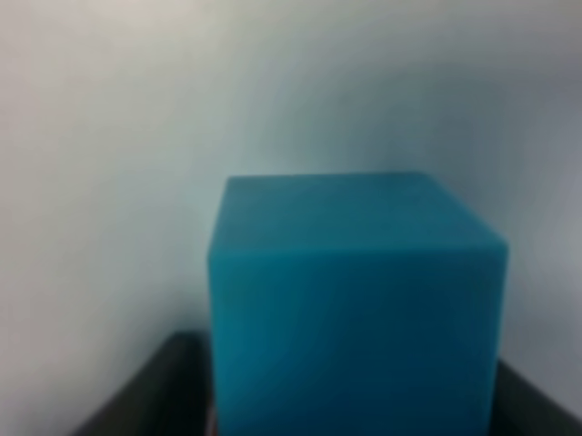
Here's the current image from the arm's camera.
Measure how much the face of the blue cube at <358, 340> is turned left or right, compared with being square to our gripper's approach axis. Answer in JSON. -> {"direction": "right", "degrees": 3}
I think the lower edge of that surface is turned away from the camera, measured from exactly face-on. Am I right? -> Yes.
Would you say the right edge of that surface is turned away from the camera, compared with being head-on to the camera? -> Yes.
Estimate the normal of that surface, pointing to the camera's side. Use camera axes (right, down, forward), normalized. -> (0.08, 0.37, -0.92)
